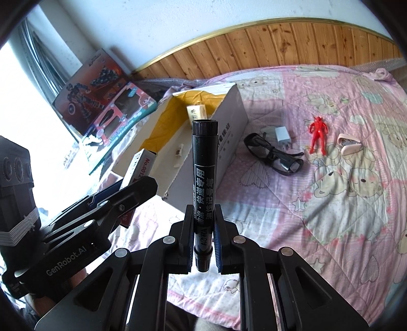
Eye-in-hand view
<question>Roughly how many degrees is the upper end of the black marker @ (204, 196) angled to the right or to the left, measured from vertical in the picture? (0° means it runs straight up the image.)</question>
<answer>To the right by 1 degree.</answer>
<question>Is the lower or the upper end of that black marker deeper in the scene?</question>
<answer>The lower end.</answer>
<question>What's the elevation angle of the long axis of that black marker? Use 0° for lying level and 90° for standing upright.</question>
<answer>51 degrees.</answer>
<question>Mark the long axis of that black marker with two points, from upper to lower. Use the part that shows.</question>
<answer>(204, 119) and (202, 272)</answer>
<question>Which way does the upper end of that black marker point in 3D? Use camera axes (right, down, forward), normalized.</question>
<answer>x=0.01, y=-0.94, z=-0.35</answer>
